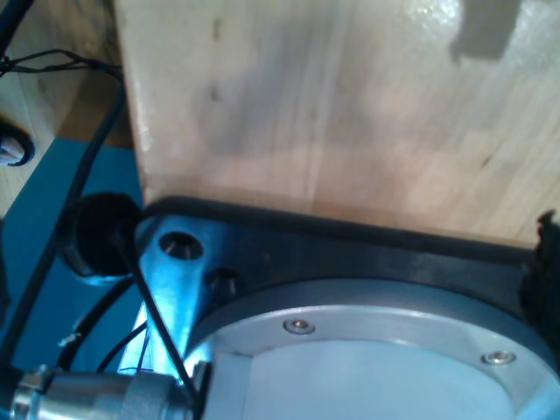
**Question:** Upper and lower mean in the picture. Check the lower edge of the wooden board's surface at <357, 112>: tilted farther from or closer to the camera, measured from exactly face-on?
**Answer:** Farther from the camera.

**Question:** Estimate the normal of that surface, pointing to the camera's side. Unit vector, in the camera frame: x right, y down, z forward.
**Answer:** (-0.12, 0.71, -0.70)

